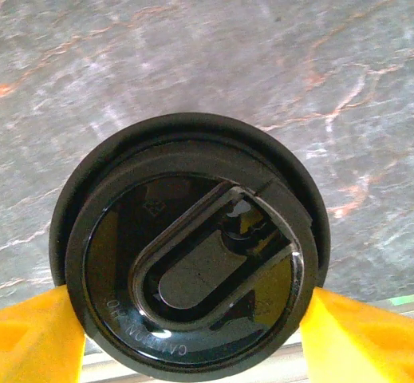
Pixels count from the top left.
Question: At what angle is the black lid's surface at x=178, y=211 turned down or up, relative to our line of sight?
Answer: down by 16 deg

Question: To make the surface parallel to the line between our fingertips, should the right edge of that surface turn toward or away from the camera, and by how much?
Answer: turn it toward the camera by 1 deg

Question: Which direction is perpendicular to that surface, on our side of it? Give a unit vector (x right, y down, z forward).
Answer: [0.05, 0.21, -0.98]

